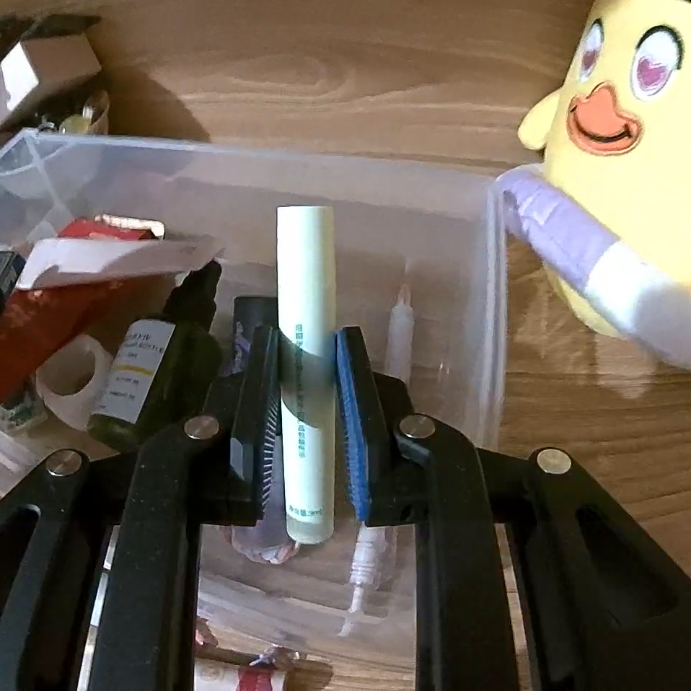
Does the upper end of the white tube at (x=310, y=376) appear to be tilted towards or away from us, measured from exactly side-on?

Towards us

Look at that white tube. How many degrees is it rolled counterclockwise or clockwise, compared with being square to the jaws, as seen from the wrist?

1 degree counterclockwise

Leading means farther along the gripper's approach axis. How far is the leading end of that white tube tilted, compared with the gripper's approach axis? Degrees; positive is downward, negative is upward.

-68

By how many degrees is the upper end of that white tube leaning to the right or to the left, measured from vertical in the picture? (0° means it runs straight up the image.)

0 degrees

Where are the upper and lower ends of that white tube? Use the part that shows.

(x=308, y=206) and (x=310, y=543)

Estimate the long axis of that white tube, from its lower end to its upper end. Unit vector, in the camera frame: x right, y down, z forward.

(-0.01, -0.99, -0.13)

